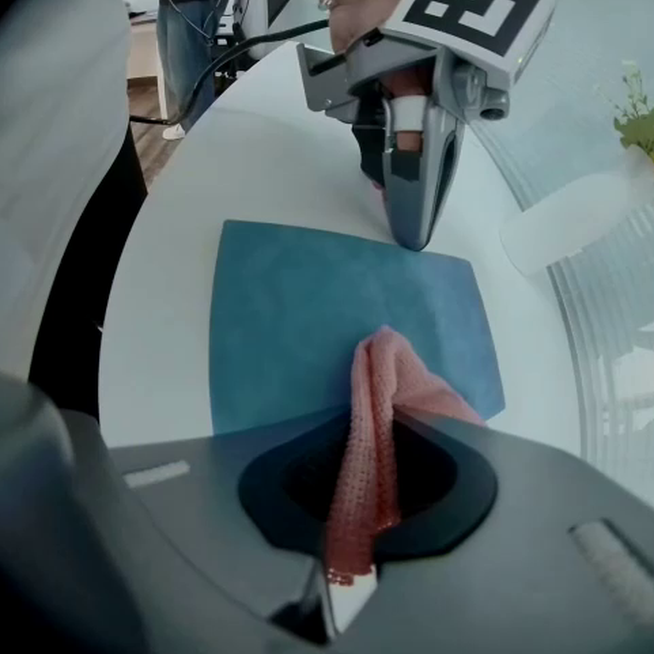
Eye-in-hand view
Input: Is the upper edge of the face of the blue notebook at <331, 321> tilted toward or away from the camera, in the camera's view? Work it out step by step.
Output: Normal (right, down, forward): (0.25, -0.22, -0.95)
Result: Away from the camera
